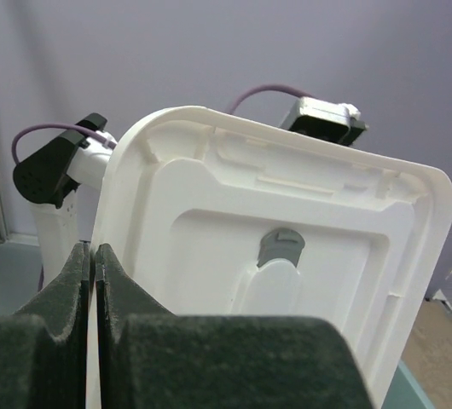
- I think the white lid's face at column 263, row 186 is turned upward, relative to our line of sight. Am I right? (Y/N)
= N
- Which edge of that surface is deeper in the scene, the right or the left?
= Right.
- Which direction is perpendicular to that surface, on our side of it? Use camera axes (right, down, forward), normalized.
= (0.55, 0.29, -0.78)
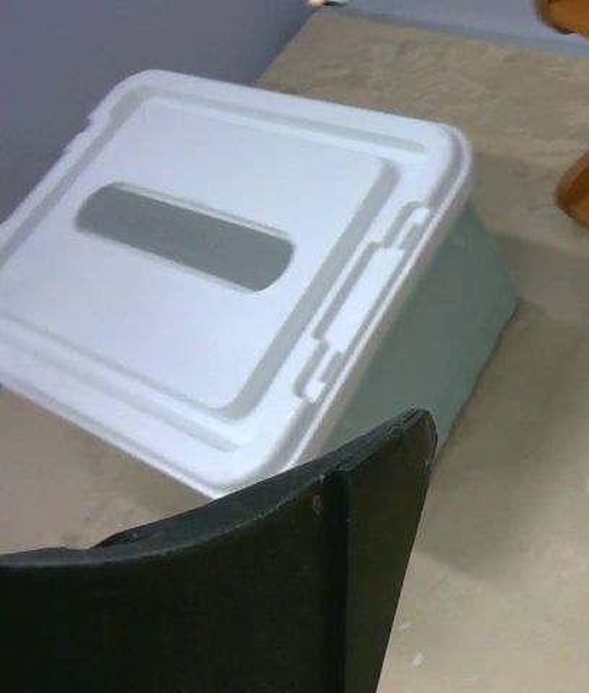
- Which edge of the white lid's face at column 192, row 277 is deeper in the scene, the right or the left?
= Left.
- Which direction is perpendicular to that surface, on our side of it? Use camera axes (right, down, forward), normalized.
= (-0.59, -0.41, -0.69)
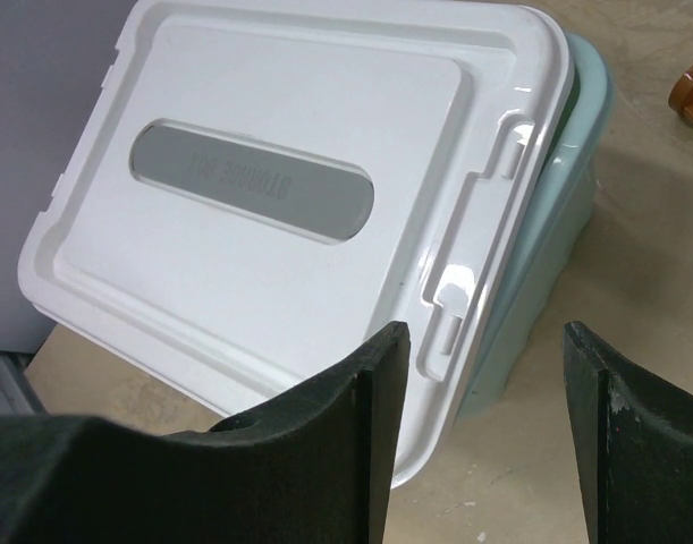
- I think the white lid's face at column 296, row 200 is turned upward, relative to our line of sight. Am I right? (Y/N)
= Y
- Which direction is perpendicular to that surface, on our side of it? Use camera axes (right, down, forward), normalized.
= (-0.56, -0.22, -0.80)
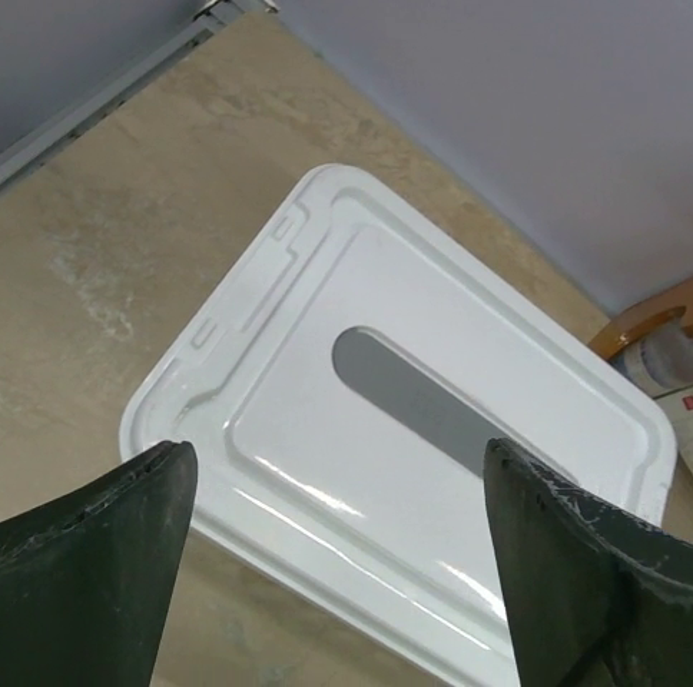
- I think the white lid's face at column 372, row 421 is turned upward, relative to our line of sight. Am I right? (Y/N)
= Y
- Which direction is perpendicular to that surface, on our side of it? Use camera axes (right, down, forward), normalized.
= (0.44, -0.36, -0.83)
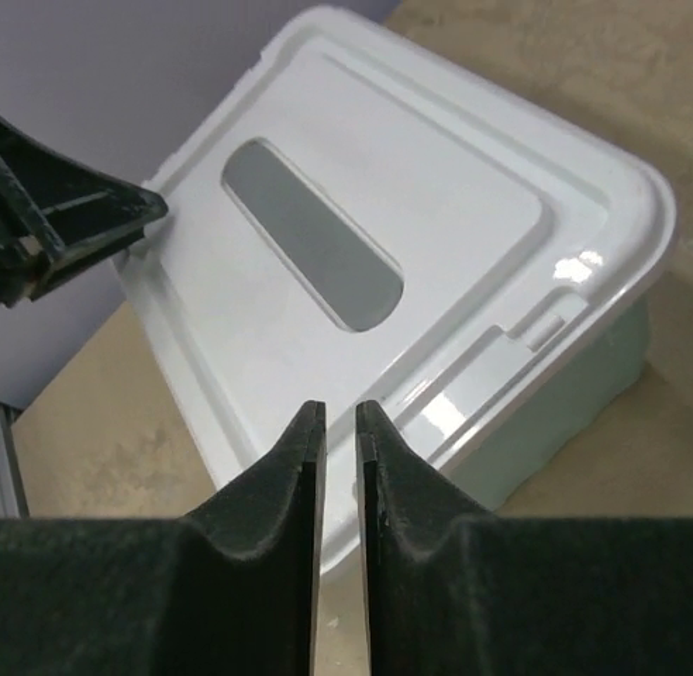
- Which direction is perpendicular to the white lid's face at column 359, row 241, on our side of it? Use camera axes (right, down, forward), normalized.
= (-0.51, -0.40, -0.76)
